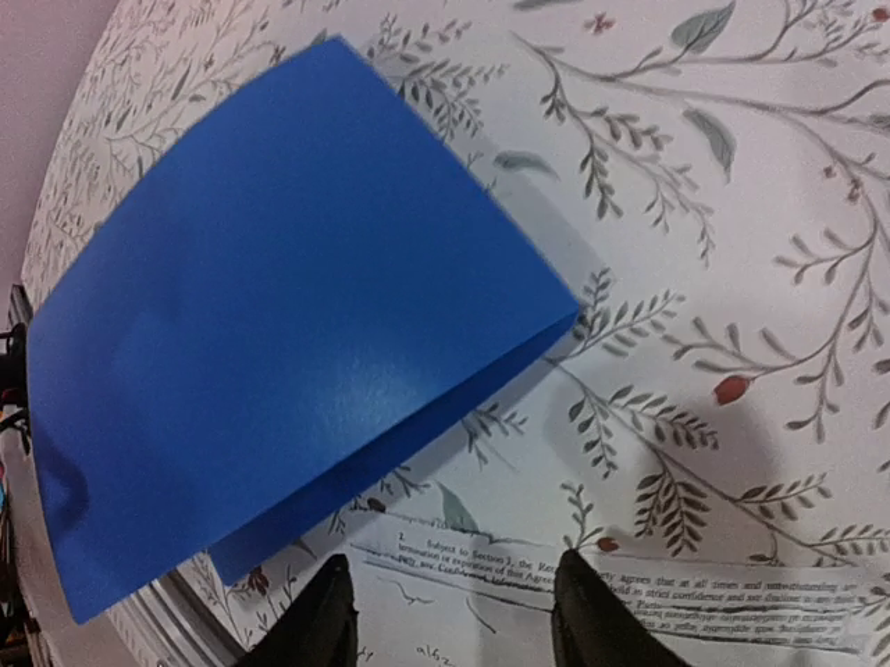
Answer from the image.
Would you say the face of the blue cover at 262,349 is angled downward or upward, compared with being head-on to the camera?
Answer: upward
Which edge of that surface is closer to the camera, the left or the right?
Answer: the right edge
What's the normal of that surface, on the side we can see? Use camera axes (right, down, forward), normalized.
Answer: [-0.21, -0.27, -0.94]
